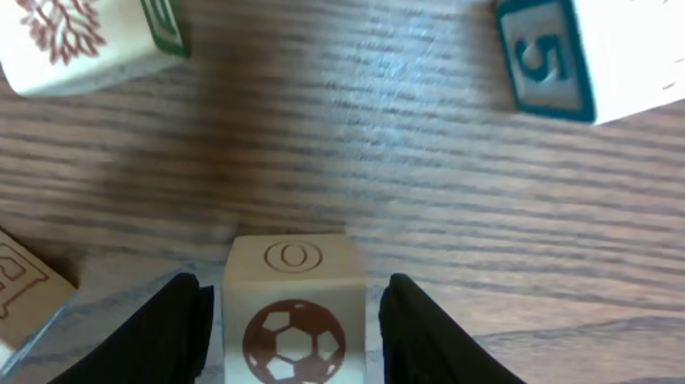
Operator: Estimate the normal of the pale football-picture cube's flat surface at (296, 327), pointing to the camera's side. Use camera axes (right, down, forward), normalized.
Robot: (0.15, 0.18, -0.97)
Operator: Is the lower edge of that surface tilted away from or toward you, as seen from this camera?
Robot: Away
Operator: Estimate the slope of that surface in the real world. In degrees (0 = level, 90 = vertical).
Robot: 4°
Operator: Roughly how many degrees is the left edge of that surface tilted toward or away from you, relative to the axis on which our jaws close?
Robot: 1° toward
